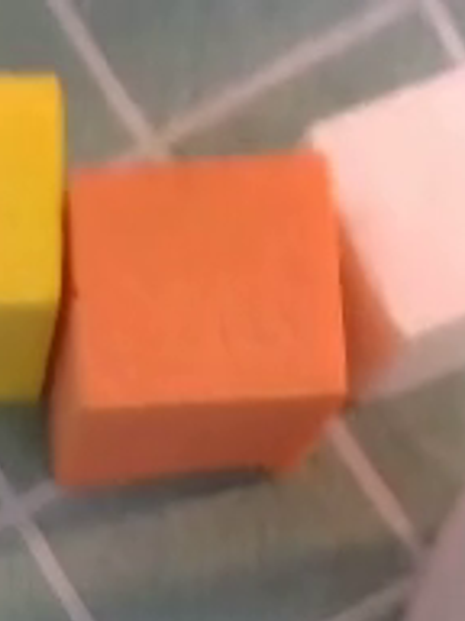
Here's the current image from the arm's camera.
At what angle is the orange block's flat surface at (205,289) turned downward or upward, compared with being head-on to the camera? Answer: upward by 25°
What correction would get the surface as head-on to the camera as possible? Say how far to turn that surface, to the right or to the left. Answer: turn it to the left by 8°
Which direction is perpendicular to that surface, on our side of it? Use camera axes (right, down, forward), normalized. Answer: x=0.14, y=-0.41, z=-0.90
